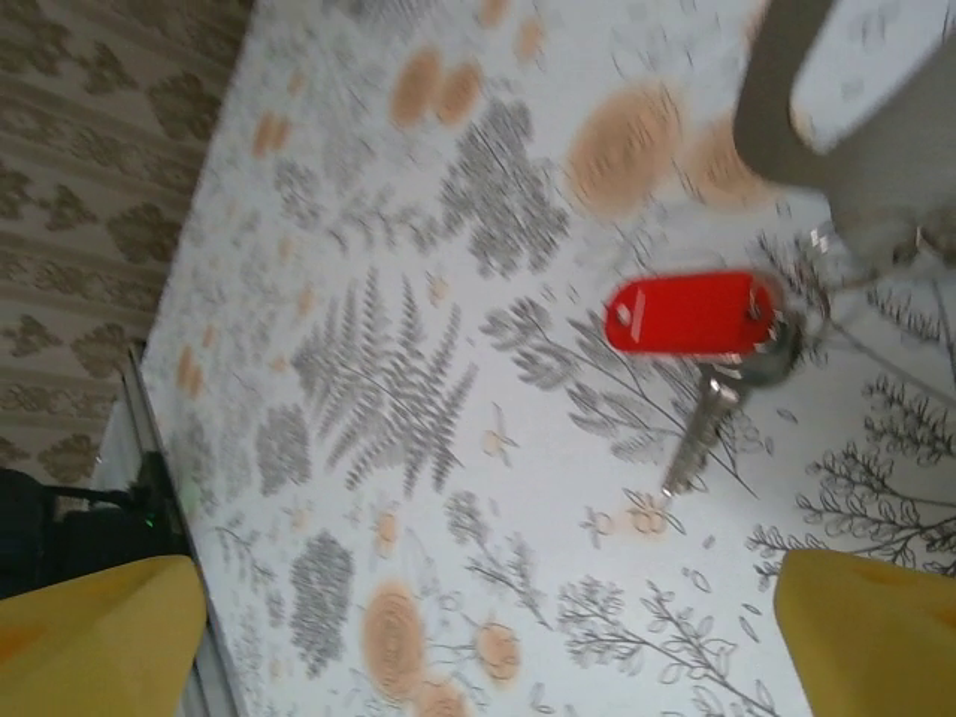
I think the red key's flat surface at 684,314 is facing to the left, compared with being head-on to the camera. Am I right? Yes.
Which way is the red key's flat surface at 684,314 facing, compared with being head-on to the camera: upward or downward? Upward.
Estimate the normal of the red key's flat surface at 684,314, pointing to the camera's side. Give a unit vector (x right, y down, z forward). (-0.76, -0.24, -0.60)
